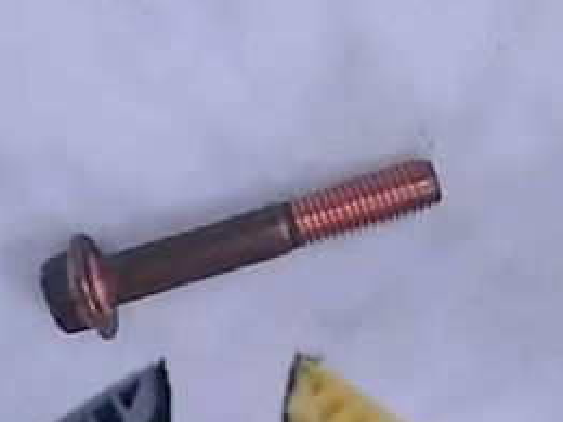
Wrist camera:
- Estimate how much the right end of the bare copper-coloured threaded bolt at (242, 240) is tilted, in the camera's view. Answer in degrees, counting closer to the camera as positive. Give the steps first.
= Ends: right (437, 177); left (46, 303)
Axis, left to right (right, down, forward): [0.95, -0.31, -0.04]
Result: 5
